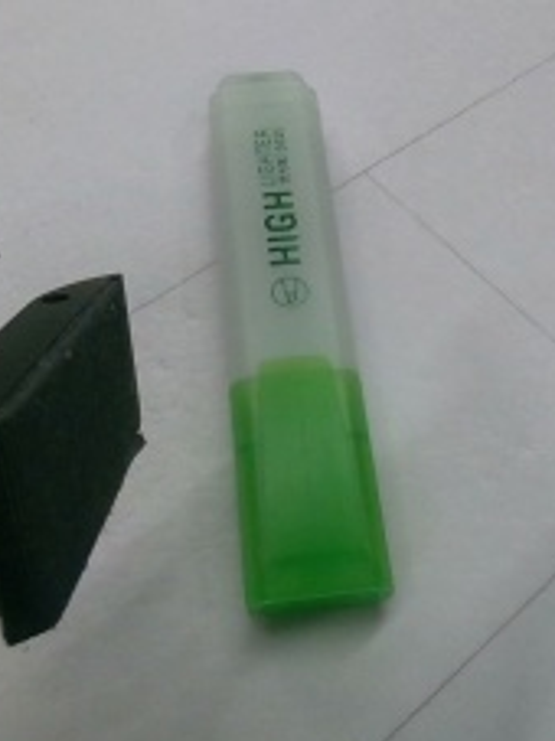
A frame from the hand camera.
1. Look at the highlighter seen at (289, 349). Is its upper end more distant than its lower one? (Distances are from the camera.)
yes
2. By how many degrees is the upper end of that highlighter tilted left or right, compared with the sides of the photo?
left by 8°
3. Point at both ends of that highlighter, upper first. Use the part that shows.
(250, 73) and (326, 612)
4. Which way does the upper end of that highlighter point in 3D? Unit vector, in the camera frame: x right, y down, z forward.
(-0.11, -0.88, 0.46)
